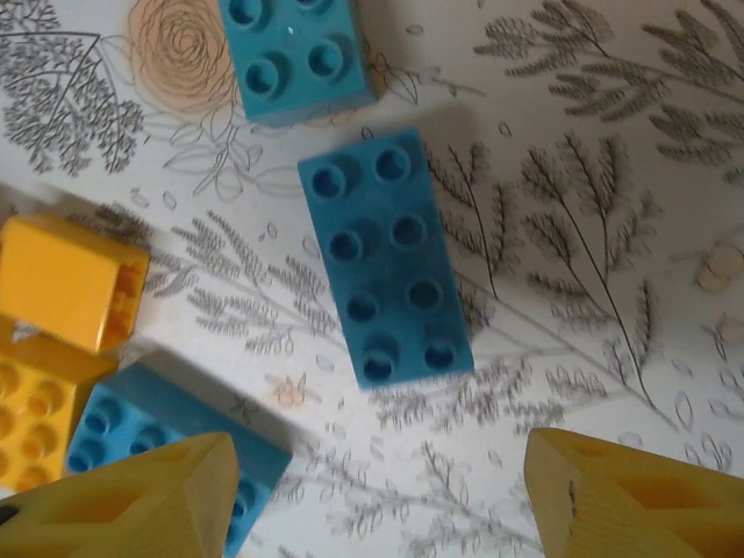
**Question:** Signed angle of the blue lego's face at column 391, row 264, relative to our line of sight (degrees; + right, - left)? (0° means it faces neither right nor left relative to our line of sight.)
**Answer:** -8

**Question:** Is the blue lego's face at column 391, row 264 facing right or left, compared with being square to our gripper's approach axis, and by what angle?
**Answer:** left by 10 degrees

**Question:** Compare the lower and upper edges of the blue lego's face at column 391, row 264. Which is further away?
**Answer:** lower

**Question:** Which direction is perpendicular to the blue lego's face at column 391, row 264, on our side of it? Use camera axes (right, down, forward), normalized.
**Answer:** [-0.18, 0.18, -0.97]

